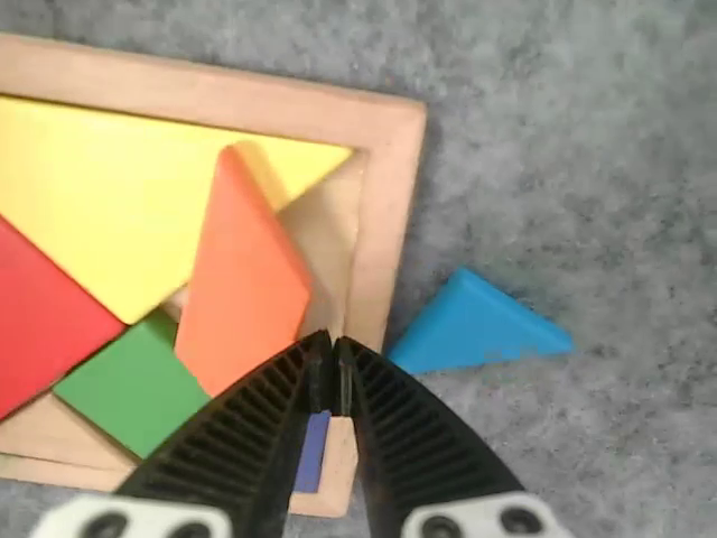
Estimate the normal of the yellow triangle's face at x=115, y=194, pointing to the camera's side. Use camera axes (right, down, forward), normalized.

(-0.07, 0.44, -0.89)

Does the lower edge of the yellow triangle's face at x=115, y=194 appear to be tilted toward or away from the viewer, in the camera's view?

away

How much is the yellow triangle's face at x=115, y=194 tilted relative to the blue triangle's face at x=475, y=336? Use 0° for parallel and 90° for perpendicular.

1°

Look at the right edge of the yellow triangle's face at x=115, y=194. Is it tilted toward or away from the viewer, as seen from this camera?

toward

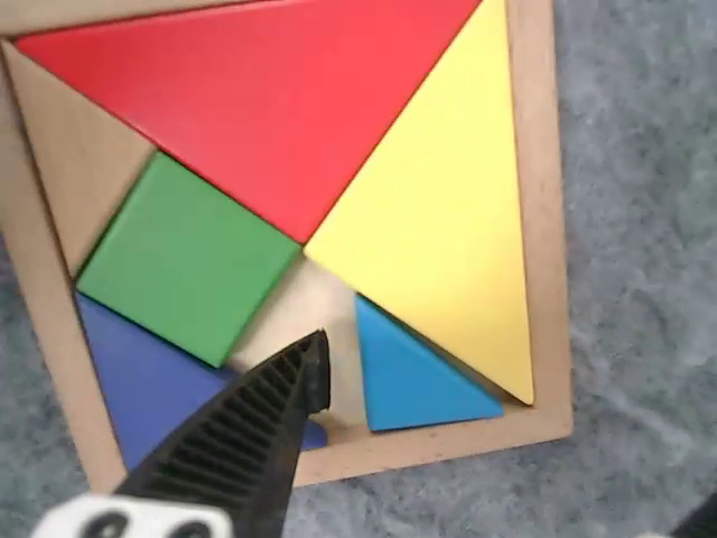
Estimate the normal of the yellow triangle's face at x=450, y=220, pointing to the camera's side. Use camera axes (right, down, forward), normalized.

(0.04, 0.19, -0.98)

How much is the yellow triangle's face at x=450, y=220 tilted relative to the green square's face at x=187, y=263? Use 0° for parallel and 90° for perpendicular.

1°

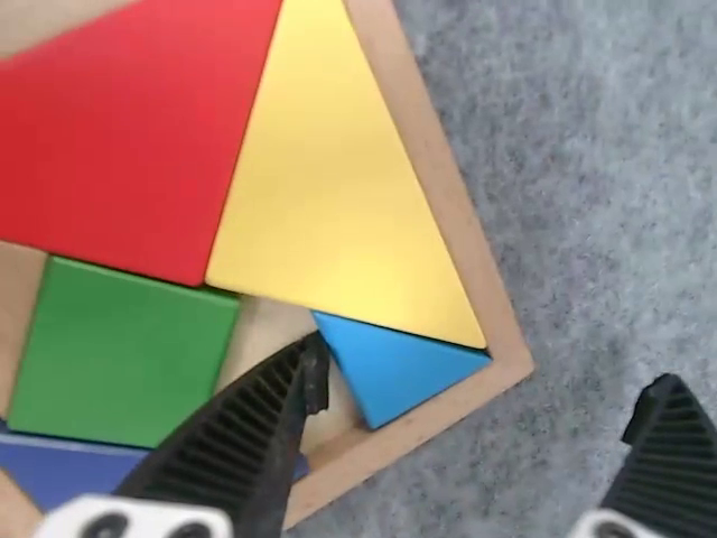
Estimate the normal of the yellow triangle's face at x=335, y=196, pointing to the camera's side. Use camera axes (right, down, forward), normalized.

(0.22, 0.22, -0.95)

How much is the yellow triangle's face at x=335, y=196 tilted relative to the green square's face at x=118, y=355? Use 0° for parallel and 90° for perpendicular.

1°

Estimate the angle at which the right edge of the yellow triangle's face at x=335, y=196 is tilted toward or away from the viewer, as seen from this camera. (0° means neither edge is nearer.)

10° away

